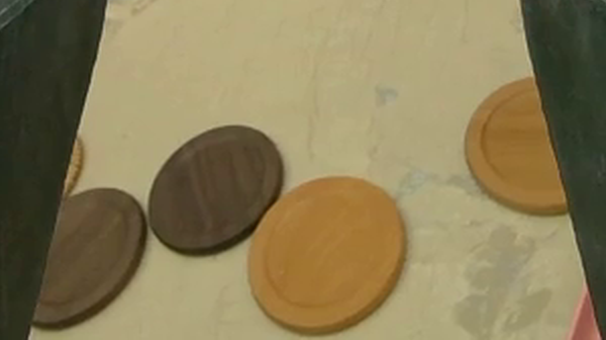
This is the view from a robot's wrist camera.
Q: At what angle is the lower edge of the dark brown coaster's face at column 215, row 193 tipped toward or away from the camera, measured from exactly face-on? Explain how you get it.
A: Normal (right, down, forward): x=-0.34, y=-0.58, z=-0.74
Result: 38° toward
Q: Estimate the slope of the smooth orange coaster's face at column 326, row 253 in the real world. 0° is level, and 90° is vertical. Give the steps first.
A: Normal (right, down, forward): x=-0.33, y=-0.57, z=-0.75
Up: x=-0.32, y=-0.59, z=-0.74
Result: 1°
